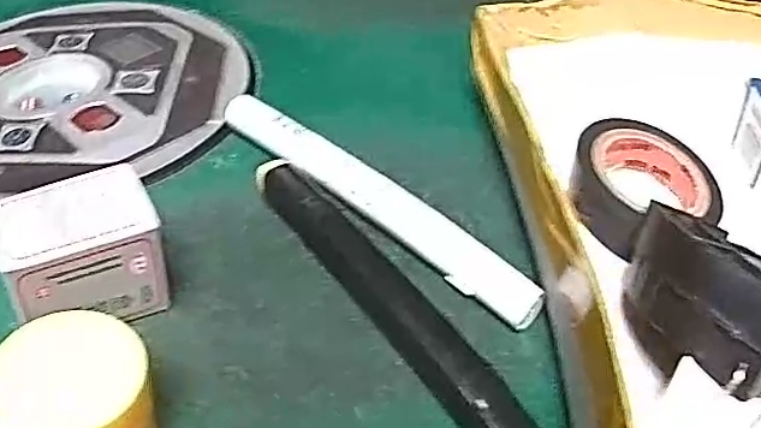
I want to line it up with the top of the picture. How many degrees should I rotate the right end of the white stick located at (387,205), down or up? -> Turn it up by 35 deg
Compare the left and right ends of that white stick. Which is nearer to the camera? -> Right
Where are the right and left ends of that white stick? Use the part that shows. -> (537,318) and (228,103)
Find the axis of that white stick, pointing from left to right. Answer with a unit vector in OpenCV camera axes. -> (0.73, 0.49, -0.47)
